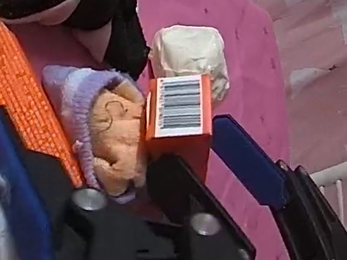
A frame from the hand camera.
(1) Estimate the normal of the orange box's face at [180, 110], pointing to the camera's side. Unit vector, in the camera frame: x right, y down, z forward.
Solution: [0.14, -0.45, -0.88]
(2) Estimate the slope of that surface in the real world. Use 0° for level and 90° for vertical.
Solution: 47°.
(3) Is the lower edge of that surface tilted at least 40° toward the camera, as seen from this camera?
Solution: No.
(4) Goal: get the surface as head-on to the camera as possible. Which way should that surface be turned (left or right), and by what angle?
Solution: Turn it left by 10°.
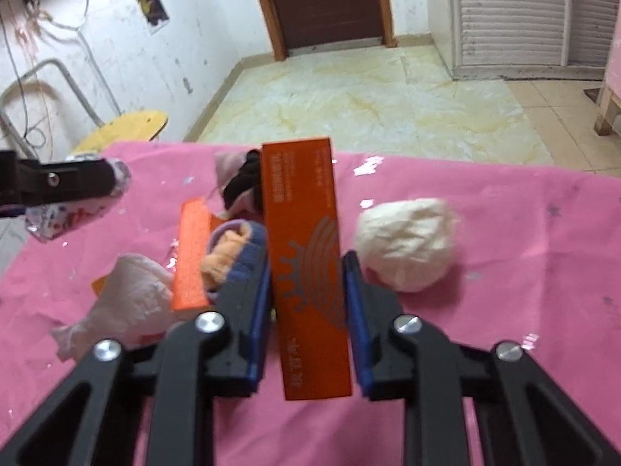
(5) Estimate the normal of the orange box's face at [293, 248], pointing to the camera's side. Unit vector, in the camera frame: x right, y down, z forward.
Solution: [0.02, 0.05, -1.00]
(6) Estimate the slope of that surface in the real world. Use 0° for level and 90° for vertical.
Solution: 43°.
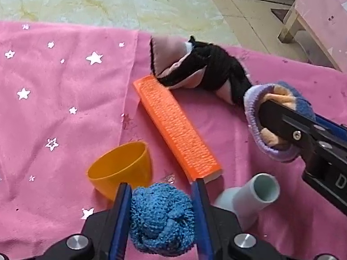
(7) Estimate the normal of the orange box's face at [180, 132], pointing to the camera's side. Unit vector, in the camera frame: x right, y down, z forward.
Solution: [0.22, -0.53, -0.82]
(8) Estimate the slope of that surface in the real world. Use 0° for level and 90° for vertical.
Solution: 1°.
